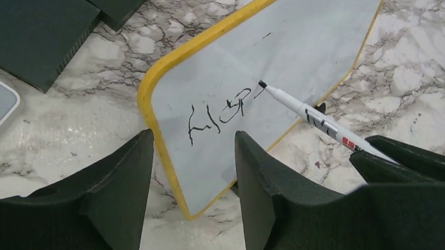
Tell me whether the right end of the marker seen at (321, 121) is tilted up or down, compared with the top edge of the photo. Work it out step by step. Ends: right (394, 165); left (258, 83)
Result: Down
